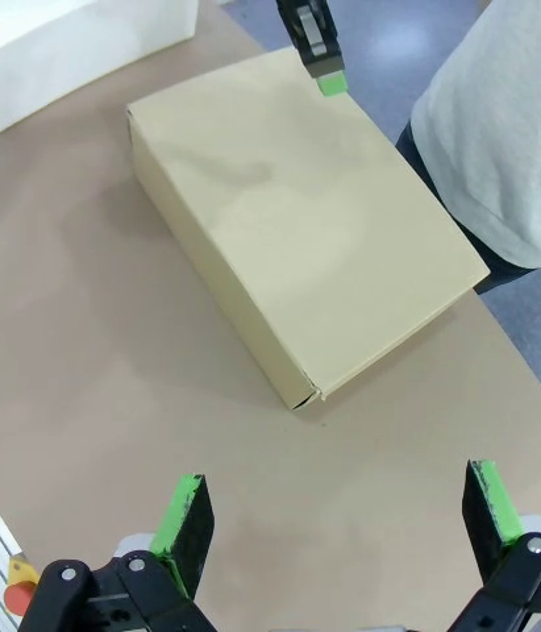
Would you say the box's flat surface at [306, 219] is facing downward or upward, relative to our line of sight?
upward

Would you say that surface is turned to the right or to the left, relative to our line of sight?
to the right

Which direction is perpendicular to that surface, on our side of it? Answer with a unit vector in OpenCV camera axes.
(0.12, -0.30, -0.95)

